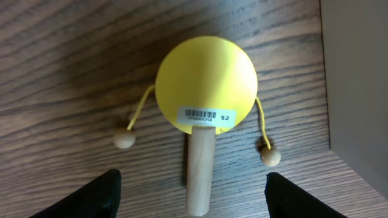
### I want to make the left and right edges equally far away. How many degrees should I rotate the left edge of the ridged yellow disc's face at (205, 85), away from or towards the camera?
Turn it away from the camera by 3 deg.

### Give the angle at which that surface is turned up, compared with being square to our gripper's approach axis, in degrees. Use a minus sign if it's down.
6

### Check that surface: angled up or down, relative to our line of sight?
Down.

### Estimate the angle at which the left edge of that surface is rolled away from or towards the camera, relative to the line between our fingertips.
0 deg.

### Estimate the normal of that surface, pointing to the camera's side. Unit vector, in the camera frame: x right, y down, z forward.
(0.00, 0.33, -0.94)

